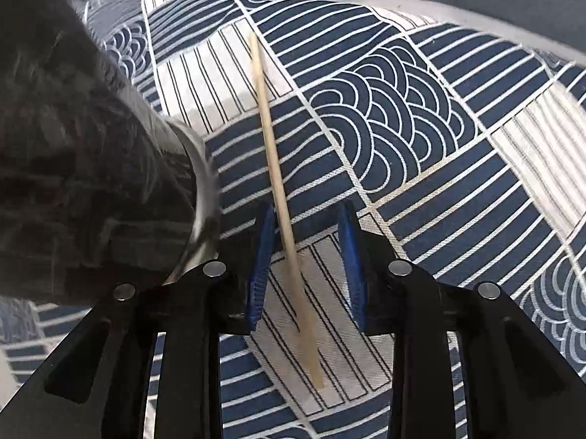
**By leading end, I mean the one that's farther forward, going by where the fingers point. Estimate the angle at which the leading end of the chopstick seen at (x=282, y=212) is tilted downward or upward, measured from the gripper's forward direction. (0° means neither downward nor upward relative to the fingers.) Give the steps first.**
Ends: upper (x=252, y=30); lower (x=320, y=389)
Axis, lower to upper (right, down, forward): x=-0.19, y=-0.96, z=0.22
Fingers: x=0.02, y=-0.50, z=0.86
Result: 47° upward.

